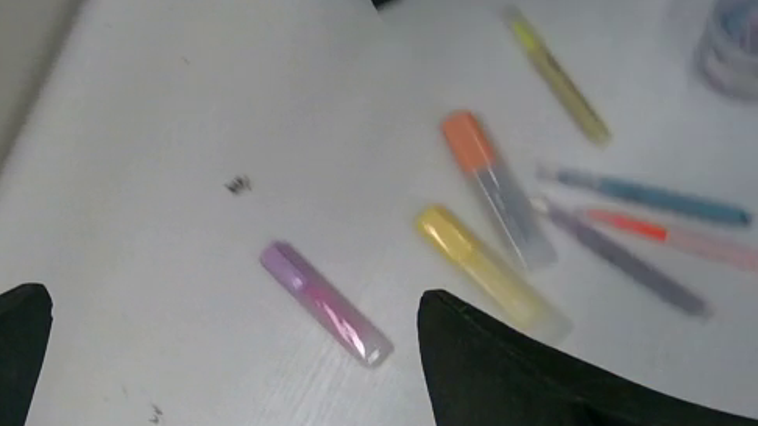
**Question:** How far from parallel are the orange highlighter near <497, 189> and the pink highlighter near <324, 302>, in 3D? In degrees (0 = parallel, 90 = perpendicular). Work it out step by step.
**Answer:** Ends: upper <452, 113>; lower <542, 266>
Axis, lower to upper (right, down, forward): (-0.45, -0.87, 0.20)
Other ends: right <384, 360>; left <267, 247>
Other axis, left to right: (0.73, 0.63, -0.26)
Result: 21 degrees.

